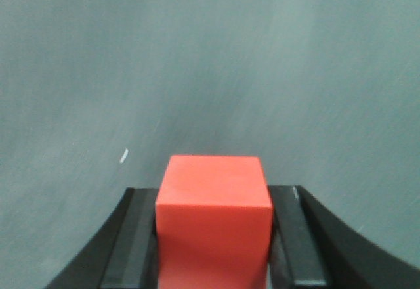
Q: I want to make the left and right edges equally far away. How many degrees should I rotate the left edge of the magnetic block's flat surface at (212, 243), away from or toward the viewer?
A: turn it 1 degree toward the viewer
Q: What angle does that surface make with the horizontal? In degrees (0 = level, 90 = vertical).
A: 47 degrees
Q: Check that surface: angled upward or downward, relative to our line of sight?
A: down
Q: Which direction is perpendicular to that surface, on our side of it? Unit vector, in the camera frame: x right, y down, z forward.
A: (-0.01, 0.46, -0.89)
